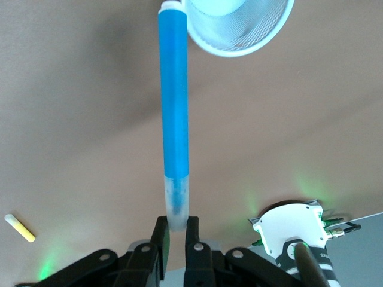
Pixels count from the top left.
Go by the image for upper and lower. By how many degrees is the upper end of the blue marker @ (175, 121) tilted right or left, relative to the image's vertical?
2 deg left.
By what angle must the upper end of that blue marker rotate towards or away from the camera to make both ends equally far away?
Turn it 11 deg away from the camera.
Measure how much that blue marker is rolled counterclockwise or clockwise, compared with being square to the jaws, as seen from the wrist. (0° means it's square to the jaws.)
0 deg.
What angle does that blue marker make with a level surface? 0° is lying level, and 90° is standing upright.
30 deg.
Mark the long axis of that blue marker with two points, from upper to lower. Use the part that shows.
(172, 0) and (178, 230)
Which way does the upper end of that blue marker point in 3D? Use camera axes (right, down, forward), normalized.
(-0.01, -0.97, -0.25)
